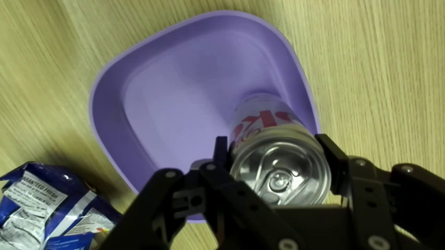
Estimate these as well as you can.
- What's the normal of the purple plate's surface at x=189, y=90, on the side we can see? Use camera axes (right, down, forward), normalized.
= [0.02, 0.42, -0.91]
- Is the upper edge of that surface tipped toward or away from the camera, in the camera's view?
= toward the camera
